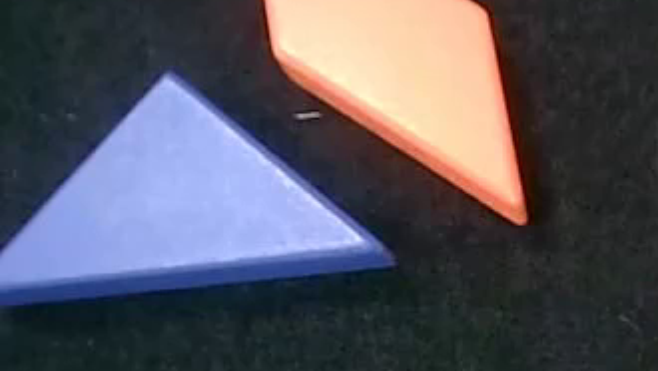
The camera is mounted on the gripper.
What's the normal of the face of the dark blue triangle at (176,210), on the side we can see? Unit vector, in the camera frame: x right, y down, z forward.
(-0.33, -0.35, -0.88)
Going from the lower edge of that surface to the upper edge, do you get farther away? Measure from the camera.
Yep
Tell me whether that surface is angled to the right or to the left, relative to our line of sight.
Left
